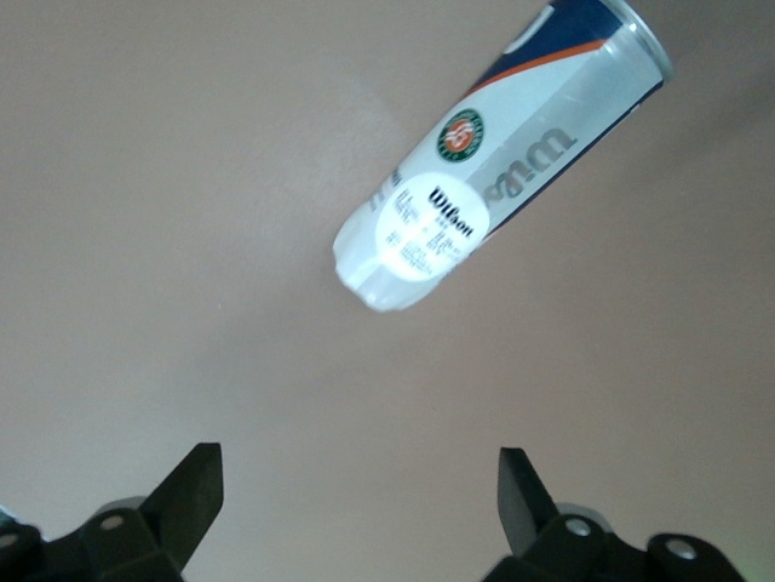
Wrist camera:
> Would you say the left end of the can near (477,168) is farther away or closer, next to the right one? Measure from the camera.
Farther away.
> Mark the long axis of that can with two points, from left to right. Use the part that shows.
(351,291) and (635,12)
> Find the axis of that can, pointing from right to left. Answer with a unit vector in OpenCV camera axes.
[-0.65, 0.61, 0.45]
